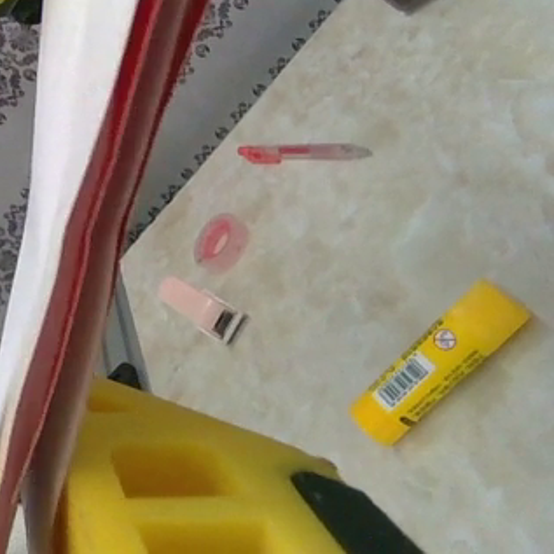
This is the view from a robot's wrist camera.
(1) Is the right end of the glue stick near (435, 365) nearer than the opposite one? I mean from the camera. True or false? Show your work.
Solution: Ends: right (509, 297); left (363, 430)
Axis, left to right (right, down, forward): x=0.66, y=-0.73, z=-0.19
Result: True
